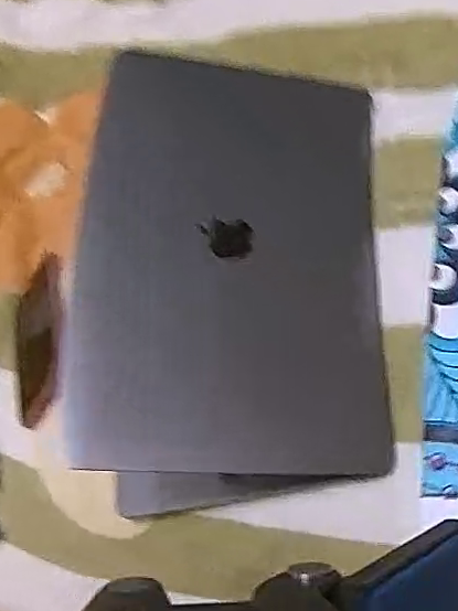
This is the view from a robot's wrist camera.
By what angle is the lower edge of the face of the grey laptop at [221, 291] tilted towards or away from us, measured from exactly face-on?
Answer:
27° towards
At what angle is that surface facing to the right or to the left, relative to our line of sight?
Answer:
10° right
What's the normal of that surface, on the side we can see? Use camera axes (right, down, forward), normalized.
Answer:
[0.16, -0.43, -0.89]
